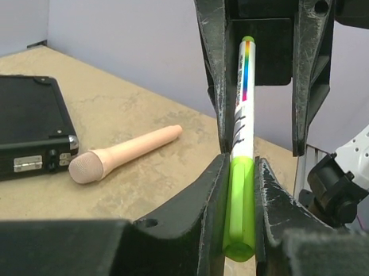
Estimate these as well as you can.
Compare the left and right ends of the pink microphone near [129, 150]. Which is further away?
right
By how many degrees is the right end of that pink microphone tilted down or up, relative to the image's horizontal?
up by 23°
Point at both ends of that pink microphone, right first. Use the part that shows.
[181, 128] and [70, 175]
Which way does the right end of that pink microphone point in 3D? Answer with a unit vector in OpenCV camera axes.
[0.58, -0.28, 0.77]
